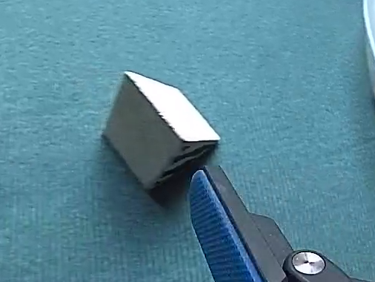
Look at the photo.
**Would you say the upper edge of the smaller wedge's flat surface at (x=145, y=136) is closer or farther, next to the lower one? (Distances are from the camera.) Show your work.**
Normal (right, down, forward): (-0.70, 0.45, -0.56)
Result: Closer.

